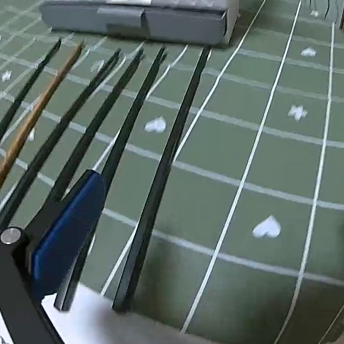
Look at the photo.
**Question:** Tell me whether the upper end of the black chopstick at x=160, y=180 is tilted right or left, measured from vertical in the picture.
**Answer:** right

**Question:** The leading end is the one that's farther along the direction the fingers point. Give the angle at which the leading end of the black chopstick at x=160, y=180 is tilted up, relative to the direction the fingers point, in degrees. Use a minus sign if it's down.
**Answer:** 26

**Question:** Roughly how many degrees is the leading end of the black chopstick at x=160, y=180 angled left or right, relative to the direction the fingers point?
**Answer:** 10° right

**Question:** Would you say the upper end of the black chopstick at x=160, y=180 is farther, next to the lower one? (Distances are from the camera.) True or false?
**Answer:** true

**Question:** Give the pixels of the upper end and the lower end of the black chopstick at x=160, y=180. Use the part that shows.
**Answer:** x=207, y=46 and x=119, y=312

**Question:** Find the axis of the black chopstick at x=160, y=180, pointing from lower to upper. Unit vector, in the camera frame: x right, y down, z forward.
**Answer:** x=0.26, y=-0.82, z=0.51

